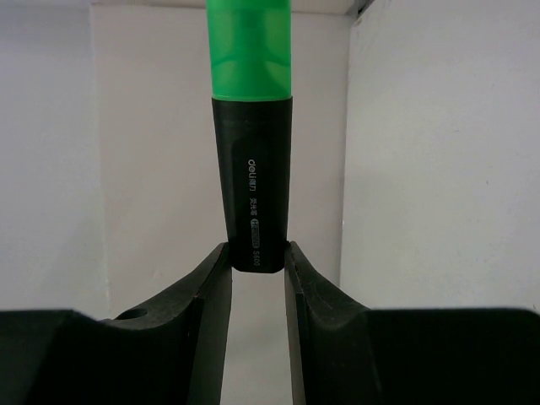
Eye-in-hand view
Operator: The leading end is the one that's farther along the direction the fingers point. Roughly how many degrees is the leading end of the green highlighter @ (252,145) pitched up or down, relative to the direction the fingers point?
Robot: Up by 68°.
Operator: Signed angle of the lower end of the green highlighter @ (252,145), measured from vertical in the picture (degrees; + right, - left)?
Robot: 1
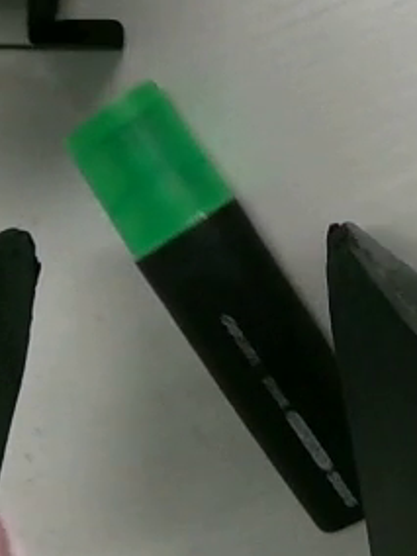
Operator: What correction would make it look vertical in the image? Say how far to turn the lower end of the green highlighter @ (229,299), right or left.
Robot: Turn it left by 31°.
